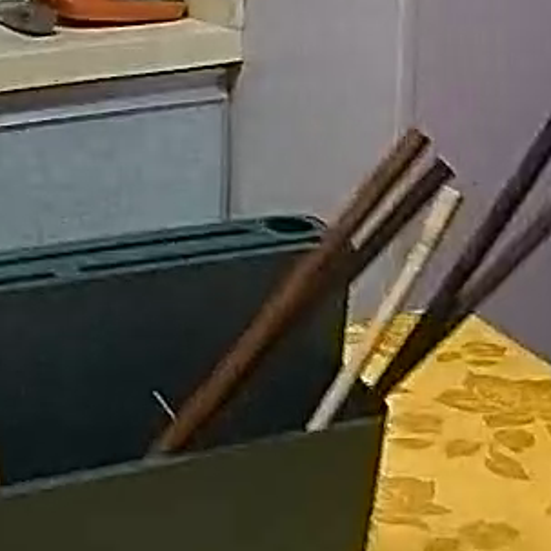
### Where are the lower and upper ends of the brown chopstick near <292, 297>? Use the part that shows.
<159, 460> and <421, 133>

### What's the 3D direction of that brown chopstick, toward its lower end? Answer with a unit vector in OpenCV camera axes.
x=-0.60, y=0.76, z=0.23

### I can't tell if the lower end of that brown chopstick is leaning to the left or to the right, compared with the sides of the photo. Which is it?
left

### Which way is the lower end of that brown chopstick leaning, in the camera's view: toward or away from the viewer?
away

